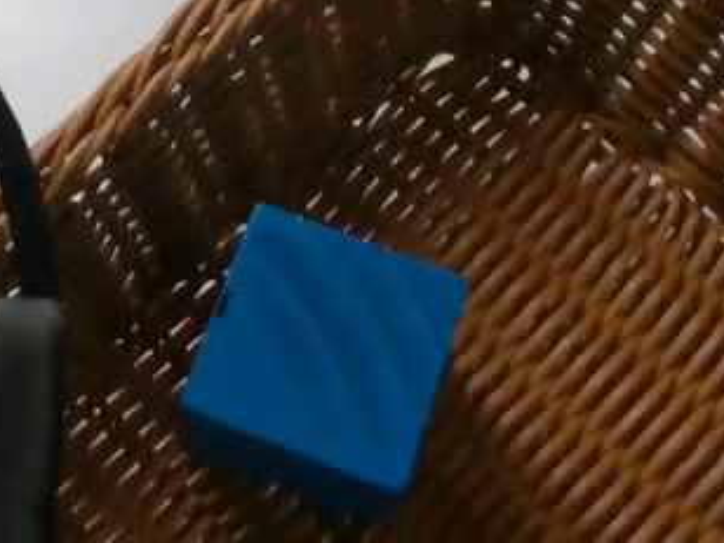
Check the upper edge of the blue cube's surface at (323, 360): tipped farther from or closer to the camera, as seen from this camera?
Farther
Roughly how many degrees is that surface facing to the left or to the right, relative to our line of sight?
Right by 1 degree
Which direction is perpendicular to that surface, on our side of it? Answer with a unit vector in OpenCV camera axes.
x=0.04, y=-0.32, z=-0.95
